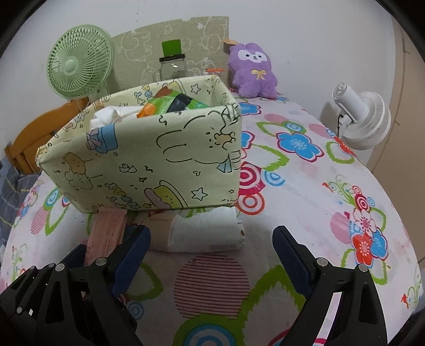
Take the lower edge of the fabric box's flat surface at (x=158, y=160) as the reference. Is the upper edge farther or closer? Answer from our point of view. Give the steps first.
Normal (right, down, forward): [0.11, 0.69, -0.72]
Result: Closer

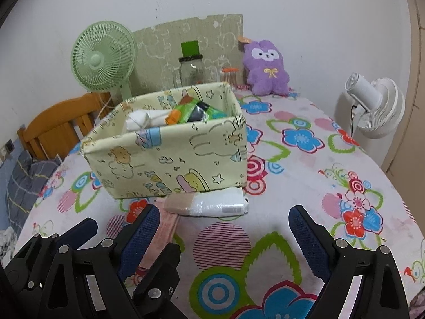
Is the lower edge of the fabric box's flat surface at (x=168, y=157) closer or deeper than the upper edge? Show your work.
Normal (right, down, forward): [0.08, 0.62, -0.78]
Result: Deeper

